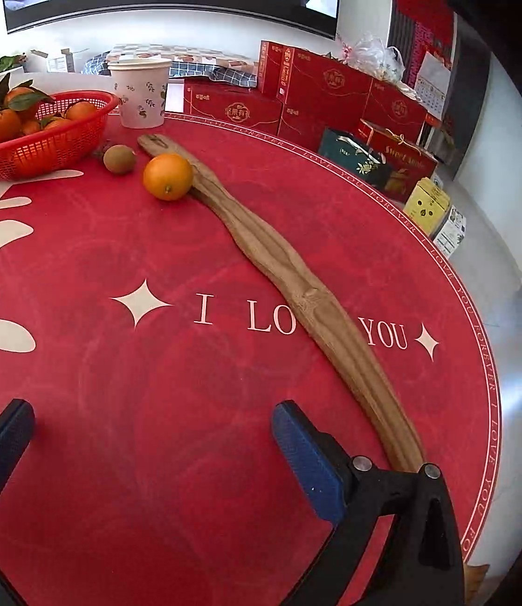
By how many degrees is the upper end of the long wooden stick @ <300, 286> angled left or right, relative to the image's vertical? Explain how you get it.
Ends: upper <144, 130>; lower <409, 474>
Result: 38° left

